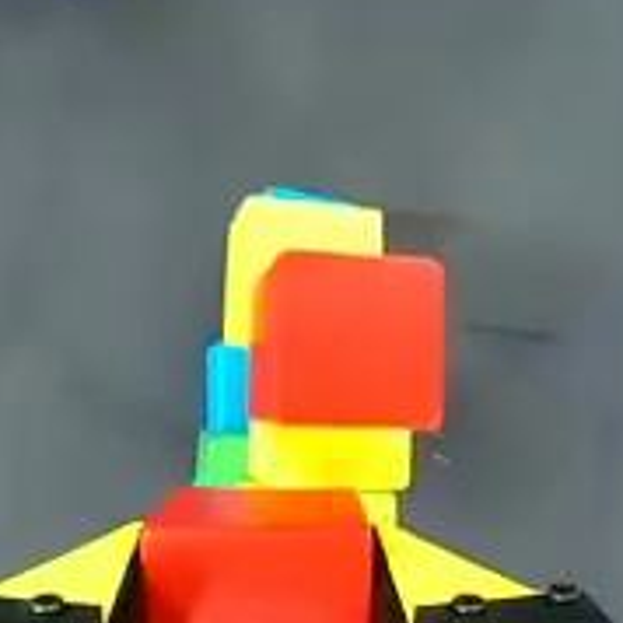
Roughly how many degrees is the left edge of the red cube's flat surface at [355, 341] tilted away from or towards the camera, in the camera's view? 14 degrees towards
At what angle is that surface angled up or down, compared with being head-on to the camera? 6 degrees up
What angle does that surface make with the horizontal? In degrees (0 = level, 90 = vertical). 1 degree
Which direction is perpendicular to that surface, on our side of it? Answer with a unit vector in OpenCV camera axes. [0.19, -0.13, -0.97]
